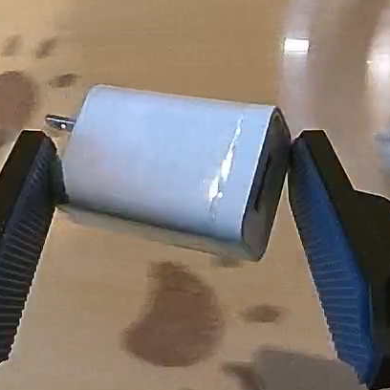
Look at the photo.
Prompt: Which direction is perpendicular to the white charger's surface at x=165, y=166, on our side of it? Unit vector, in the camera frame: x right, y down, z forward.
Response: x=-0.24, y=-0.05, z=-0.97

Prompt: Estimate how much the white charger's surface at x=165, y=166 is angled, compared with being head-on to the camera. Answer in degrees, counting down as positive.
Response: -6

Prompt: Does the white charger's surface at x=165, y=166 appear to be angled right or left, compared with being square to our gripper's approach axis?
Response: left

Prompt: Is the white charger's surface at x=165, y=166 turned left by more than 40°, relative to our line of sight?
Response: no

